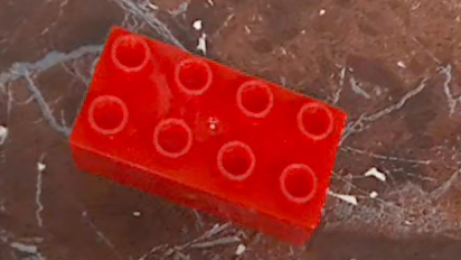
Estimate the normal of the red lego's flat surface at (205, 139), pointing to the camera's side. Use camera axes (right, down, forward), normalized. (0.12, -0.34, -0.93)
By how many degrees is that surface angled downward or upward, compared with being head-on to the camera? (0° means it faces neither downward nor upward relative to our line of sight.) 19 deg up.
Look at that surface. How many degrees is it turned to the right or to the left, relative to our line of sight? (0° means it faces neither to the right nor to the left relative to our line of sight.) 6 deg right.
